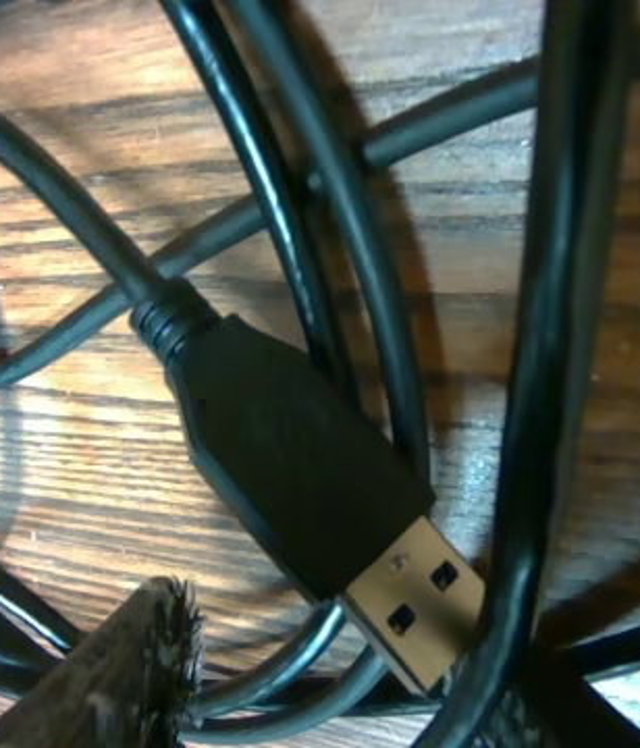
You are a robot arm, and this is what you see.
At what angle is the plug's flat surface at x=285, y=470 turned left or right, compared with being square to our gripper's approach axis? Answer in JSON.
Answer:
{"direction": "right", "degrees": 5}
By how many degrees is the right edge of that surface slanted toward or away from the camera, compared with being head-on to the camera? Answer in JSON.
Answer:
{"direction": "none", "degrees": 0}
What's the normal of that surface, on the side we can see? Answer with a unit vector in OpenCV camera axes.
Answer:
x=0.04, y=-0.19, z=-0.98
